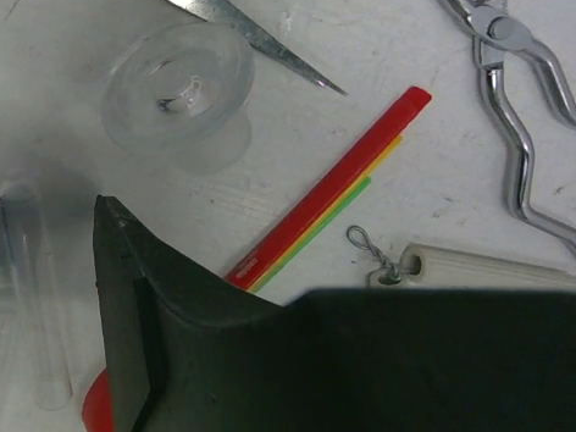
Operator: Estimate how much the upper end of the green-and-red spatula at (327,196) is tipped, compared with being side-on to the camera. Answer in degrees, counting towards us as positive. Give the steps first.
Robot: Ends: upper (427,91); lower (237,290)
Axis, lower to upper (right, down, forward): [0.66, -0.75, -0.08]
Result: 1
